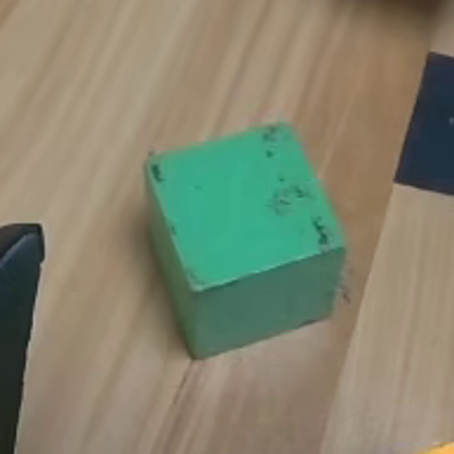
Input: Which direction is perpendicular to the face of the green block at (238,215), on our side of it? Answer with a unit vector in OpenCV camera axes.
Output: (-0.01, -0.51, -0.86)
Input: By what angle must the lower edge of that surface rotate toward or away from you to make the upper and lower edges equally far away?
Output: turn it 31 degrees away from me
